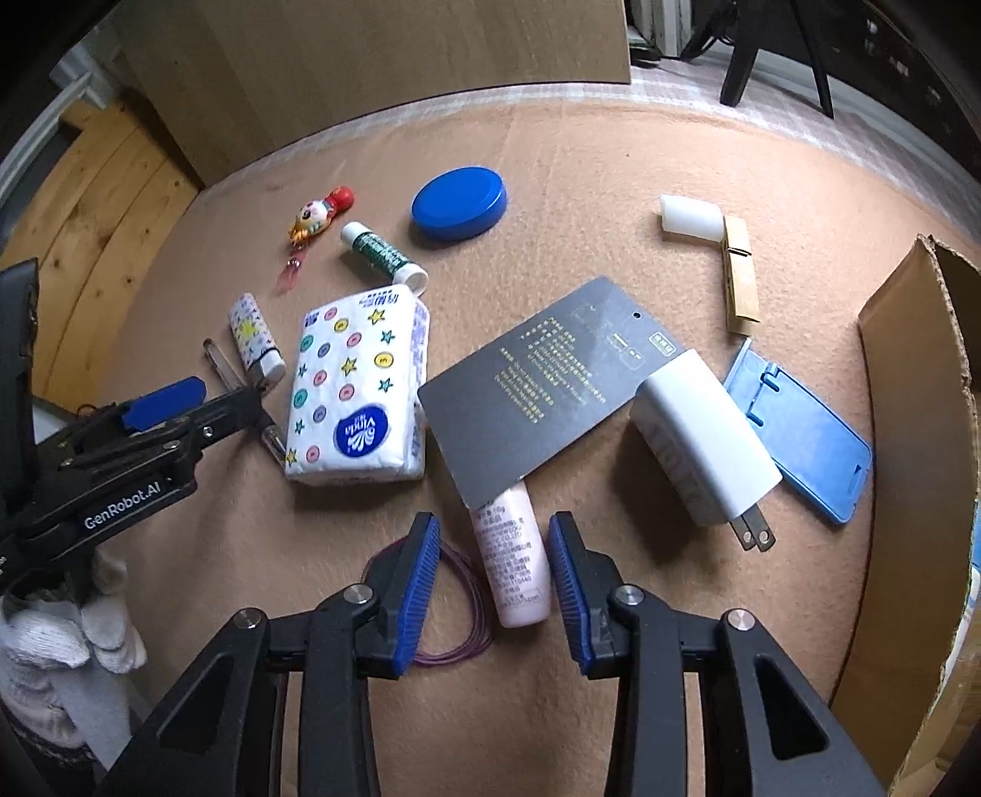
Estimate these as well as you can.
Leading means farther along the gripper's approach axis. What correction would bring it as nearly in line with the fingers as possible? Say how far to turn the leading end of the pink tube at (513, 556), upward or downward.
turn it down by 61 degrees
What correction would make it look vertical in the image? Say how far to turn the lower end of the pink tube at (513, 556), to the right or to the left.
turn it left by 15 degrees
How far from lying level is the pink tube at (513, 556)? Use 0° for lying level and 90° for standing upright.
6 degrees
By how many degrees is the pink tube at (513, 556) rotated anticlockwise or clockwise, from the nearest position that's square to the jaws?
anticlockwise by 17 degrees
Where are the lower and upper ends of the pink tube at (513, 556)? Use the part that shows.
(532, 625) and (495, 488)
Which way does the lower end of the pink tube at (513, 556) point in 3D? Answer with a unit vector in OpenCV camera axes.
(0.25, 0.92, -0.30)
